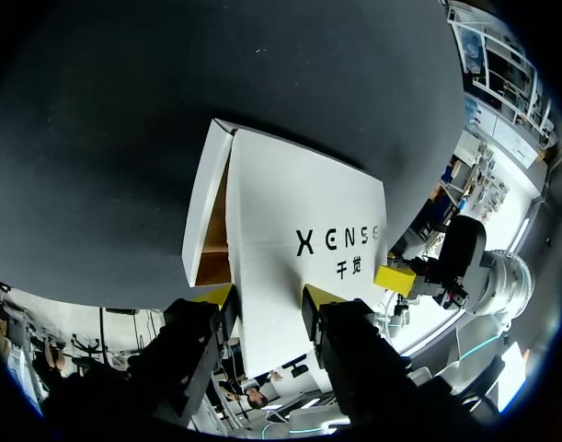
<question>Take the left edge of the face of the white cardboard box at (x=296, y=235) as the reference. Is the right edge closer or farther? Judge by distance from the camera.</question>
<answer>farther</answer>
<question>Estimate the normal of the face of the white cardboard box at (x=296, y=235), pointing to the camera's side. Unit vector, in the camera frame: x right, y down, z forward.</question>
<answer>(0.64, 0.04, -0.77)</answer>
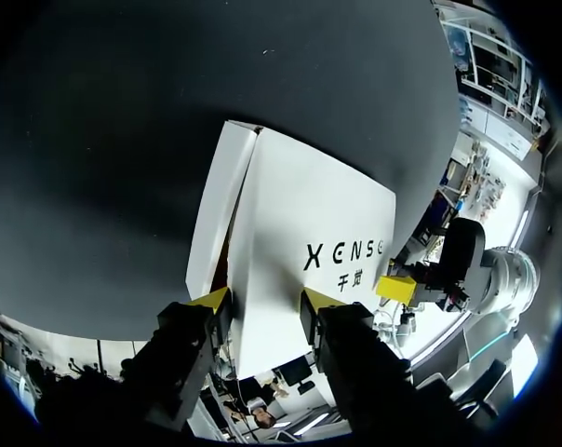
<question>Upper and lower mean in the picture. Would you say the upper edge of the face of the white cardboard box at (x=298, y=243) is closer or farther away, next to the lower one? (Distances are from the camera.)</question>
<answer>closer</answer>
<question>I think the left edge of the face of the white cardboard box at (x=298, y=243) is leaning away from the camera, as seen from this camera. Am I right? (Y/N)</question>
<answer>N</answer>
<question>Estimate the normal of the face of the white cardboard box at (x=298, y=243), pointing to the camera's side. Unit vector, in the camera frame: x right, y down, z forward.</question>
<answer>(0.62, 0.17, -0.76)</answer>
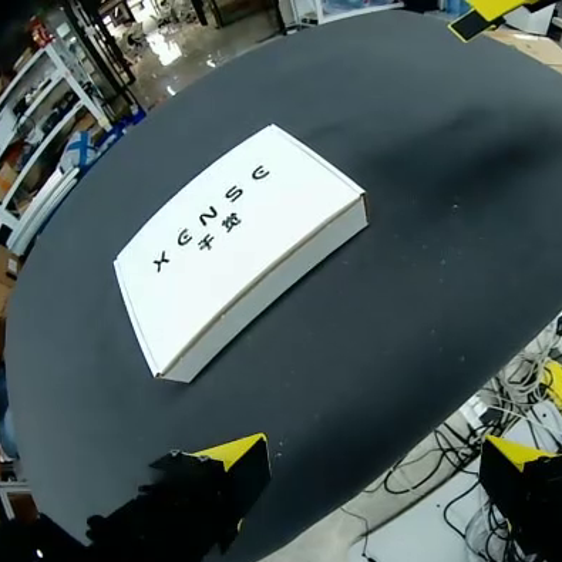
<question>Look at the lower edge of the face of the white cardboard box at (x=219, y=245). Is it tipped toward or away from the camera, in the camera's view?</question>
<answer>toward the camera</answer>
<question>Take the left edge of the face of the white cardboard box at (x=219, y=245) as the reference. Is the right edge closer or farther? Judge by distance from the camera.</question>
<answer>closer</answer>
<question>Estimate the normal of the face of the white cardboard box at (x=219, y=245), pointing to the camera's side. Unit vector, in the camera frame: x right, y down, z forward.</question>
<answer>(-0.33, -0.38, -0.86)</answer>
